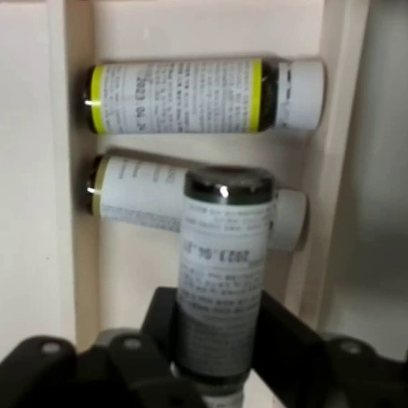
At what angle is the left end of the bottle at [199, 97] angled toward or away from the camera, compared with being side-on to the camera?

Away from the camera by 3°.

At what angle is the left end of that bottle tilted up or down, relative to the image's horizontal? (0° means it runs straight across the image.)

Down by 2°.

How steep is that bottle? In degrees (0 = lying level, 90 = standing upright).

1°.

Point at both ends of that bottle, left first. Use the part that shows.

[82, 100] and [323, 94]

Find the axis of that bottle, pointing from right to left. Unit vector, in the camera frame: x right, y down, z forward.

[-1.00, -0.02, 0.04]

